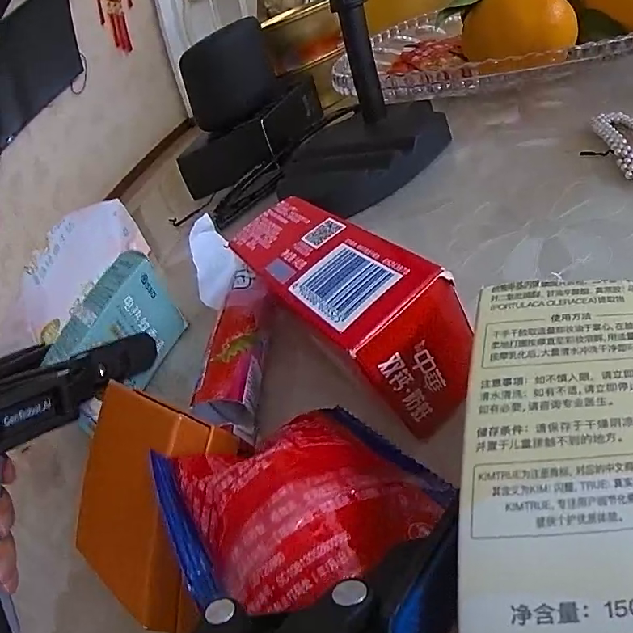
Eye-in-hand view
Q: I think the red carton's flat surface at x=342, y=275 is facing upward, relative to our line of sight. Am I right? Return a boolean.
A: True
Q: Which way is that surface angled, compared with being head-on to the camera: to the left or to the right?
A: To the left.
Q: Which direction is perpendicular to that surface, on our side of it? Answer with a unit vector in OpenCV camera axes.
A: x=-0.46, y=-0.68, z=-0.58
